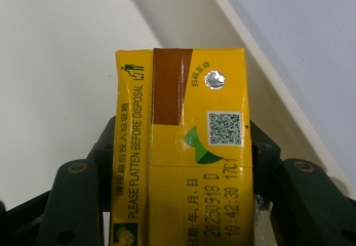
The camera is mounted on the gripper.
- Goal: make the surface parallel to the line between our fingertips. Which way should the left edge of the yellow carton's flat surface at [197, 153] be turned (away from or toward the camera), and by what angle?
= turn it toward the camera by 2°
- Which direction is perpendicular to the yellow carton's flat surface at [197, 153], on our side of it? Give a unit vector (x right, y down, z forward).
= [0.04, -0.17, -0.98]
